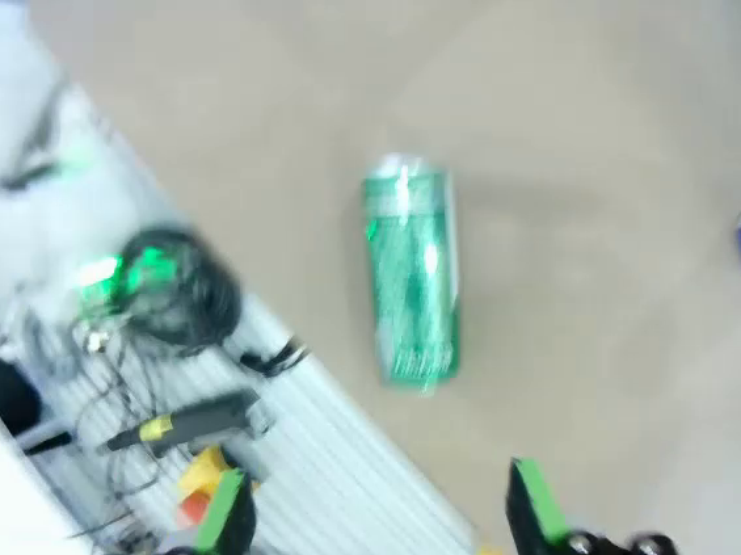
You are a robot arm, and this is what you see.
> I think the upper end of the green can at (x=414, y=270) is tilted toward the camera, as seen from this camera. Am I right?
yep
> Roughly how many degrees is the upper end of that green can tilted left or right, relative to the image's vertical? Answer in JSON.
{"direction": "left", "degrees": 5}
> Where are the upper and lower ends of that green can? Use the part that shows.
(x=404, y=153) and (x=423, y=386)
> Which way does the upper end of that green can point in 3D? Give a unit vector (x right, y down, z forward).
[-0.10, -0.98, -0.17]
